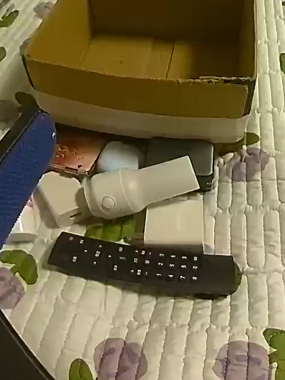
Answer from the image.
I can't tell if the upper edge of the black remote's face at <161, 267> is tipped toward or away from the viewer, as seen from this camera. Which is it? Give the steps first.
Normal (right, down, forward): [0.01, -0.64, -0.77]
Result: away from the viewer
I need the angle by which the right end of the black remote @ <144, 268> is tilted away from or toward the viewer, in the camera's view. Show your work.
Ends: right <240, 278>; left <50, 246>
Axis, left to right (right, down, forward): [0.98, 0.15, -0.13]
Result: 6 degrees toward the viewer
